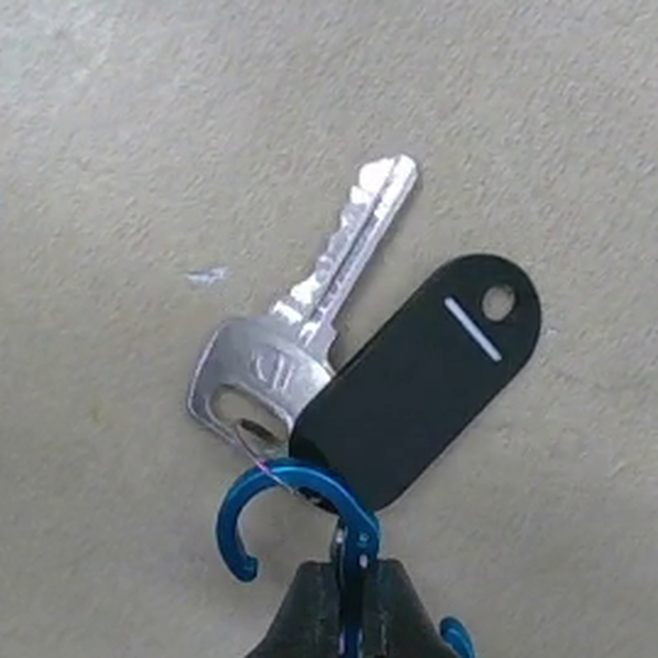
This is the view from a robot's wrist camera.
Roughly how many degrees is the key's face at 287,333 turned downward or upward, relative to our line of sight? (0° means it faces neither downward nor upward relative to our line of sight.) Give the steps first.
Normal (right, down, forward): [-0.05, 0.14, -0.99]
Result: down by 8°
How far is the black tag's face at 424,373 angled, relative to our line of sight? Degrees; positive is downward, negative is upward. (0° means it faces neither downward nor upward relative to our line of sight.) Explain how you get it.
Normal (right, down, forward): [0.07, 0.14, -0.99]
Result: 11
